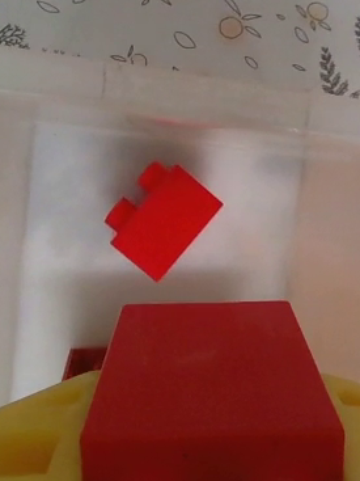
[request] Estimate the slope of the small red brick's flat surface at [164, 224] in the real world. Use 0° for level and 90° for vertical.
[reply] 1 deg.
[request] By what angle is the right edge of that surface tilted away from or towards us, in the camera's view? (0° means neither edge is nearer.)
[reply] Away by 4 deg.
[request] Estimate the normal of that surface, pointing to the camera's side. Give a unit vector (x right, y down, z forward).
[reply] [0.11, 0.13, -0.99]
